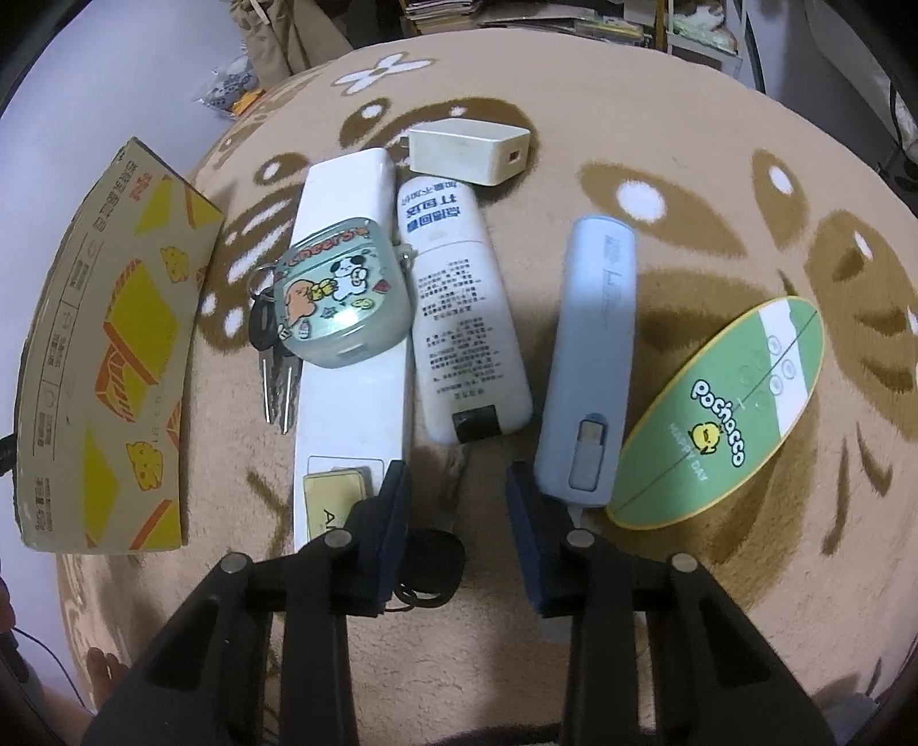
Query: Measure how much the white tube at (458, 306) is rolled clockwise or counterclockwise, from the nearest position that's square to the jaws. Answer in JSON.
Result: {"direction": "counterclockwise", "degrees": 11}
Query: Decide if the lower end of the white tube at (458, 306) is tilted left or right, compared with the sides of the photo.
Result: right
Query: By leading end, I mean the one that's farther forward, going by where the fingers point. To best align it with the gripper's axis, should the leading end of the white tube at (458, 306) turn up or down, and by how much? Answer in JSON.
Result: {"turn": "down", "degrees": 61}
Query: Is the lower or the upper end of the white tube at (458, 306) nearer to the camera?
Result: the lower end
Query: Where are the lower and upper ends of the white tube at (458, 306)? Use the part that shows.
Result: (483, 441) and (432, 174)
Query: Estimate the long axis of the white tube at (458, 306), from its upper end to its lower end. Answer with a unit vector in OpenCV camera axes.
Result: (0.16, 0.95, -0.27)
